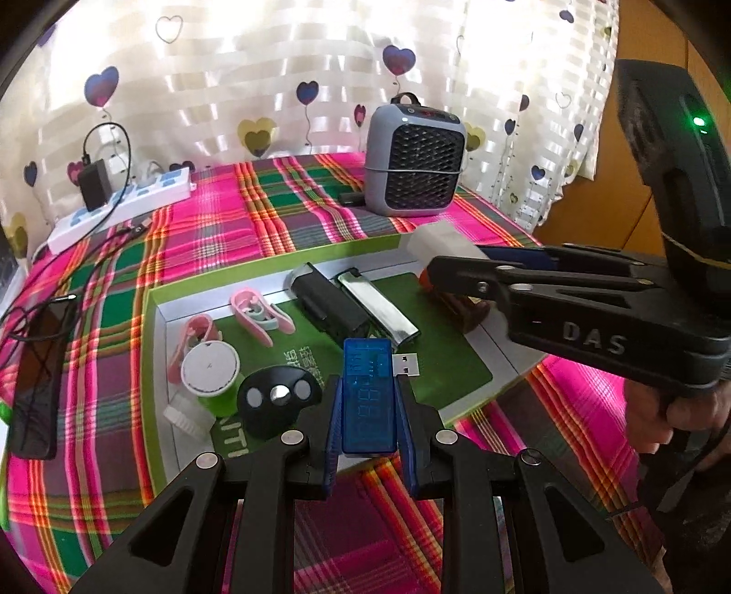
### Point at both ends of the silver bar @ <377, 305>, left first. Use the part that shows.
<342, 271> and <412, 341>

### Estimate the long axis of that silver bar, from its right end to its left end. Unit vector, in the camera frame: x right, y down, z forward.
x=-0.62, y=-0.63, z=0.47

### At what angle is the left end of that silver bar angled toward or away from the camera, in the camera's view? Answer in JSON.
{"direction": "away", "degrees": 26}

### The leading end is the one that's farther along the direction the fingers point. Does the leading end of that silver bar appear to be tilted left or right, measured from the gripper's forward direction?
Left

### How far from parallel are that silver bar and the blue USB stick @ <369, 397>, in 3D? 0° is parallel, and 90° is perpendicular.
41 degrees

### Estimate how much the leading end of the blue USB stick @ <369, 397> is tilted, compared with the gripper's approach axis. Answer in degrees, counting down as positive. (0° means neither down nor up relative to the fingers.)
-40

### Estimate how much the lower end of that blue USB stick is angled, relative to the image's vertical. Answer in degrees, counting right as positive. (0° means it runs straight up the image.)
-2

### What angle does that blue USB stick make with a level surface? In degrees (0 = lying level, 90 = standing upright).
8 degrees

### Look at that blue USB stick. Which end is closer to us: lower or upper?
The lower end

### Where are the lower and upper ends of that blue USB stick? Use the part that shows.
<366, 454> and <371, 338>

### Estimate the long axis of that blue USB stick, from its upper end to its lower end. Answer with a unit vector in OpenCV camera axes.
x=-0.04, y=0.80, z=-0.60

